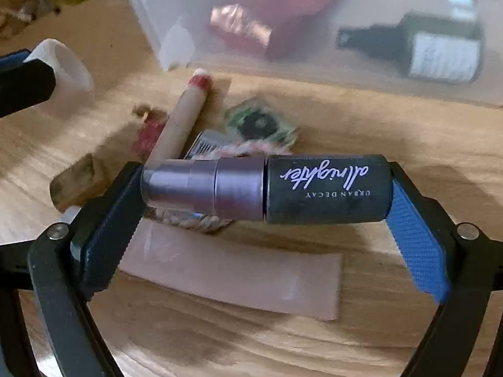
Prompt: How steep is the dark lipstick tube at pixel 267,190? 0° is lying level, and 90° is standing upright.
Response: 3 deg

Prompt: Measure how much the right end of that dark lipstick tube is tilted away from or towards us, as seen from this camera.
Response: towards by 5 deg

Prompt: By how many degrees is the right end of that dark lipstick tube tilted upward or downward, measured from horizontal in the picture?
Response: down by 2 deg

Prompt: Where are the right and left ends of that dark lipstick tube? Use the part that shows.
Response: 392,189 and 142,179

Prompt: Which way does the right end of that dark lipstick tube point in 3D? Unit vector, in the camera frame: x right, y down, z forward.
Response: (0.99, 0.05, -0.13)

